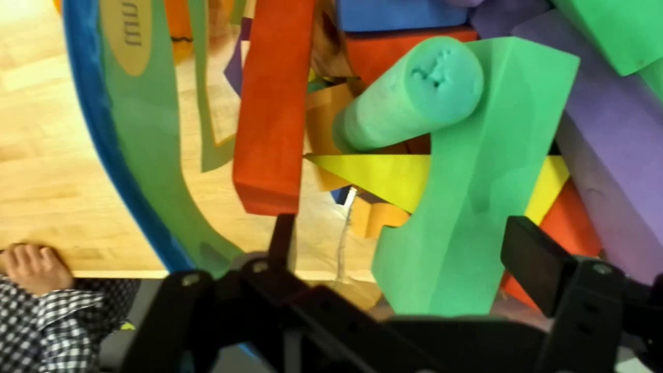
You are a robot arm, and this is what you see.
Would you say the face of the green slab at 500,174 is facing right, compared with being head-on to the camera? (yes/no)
yes

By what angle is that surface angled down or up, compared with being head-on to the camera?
17° down

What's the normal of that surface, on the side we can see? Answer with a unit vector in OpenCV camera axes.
[0.17, 0.26, -0.95]

